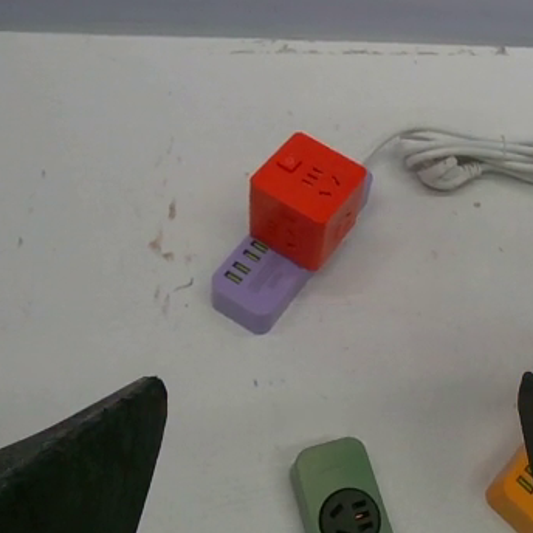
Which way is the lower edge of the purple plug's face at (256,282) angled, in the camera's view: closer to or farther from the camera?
Closer
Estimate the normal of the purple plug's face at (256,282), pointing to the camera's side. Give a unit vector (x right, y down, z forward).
x=0.01, y=-0.48, z=-0.88
